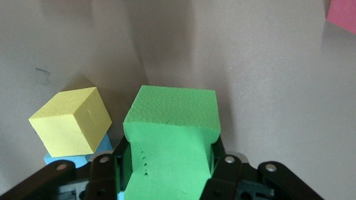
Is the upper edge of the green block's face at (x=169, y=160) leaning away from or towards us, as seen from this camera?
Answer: towards us
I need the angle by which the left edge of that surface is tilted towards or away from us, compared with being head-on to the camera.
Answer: away from us by 9°
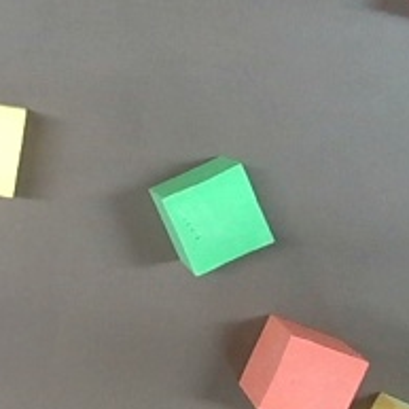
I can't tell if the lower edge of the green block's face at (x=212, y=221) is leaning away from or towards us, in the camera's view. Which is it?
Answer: away from us
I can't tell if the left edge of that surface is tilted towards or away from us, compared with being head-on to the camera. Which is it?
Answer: towards us
